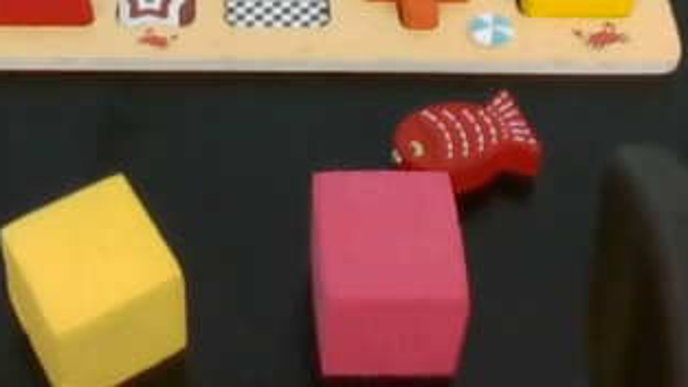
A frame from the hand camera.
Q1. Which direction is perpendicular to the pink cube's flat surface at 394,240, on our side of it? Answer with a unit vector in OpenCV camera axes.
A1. x=0.04, y=-0.57, z=-0.82

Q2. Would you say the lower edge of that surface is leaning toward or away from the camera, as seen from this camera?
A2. toward the camera

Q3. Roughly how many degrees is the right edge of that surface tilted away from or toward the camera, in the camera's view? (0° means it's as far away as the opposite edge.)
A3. away from the camera by 4 degrees

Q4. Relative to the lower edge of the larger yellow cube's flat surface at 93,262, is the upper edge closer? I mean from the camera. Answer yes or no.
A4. no

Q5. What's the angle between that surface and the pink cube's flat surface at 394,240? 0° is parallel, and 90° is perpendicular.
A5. 3 degrees

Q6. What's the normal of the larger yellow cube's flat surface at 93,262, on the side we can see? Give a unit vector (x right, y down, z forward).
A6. x=0.08, y=-0.56, z=-0.82

